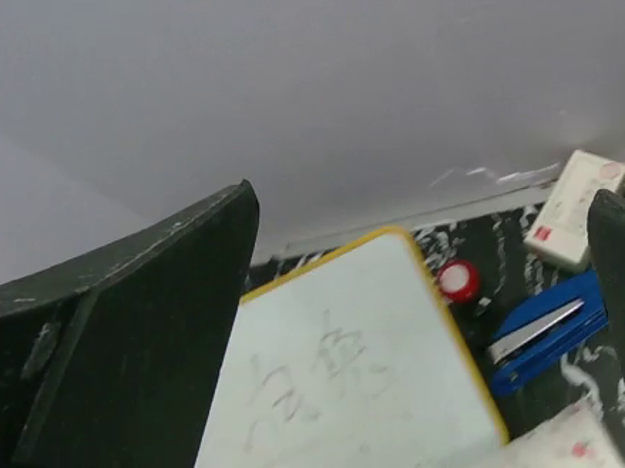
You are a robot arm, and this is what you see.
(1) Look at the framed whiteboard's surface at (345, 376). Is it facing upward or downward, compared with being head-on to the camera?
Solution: Down
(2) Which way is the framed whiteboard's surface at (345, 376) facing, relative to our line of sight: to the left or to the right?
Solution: Left
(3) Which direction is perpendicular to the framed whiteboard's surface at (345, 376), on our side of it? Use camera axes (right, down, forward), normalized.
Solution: x=-0.33, y=0.12, z=-0.94
